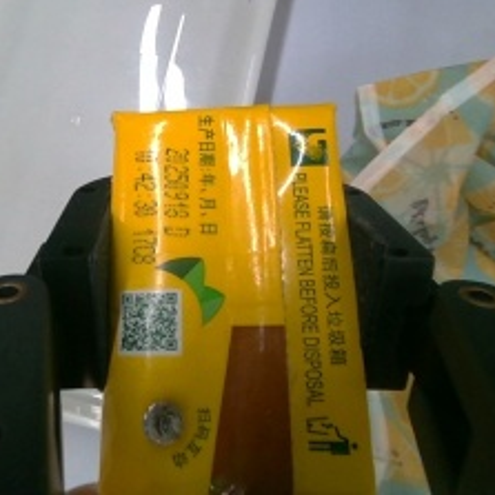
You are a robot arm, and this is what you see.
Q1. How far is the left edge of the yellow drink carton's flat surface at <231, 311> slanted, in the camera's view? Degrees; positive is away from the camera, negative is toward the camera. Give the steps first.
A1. Normal (right, down, forward): x=0.09, y=-0.24, z=-0.97
Result: -4

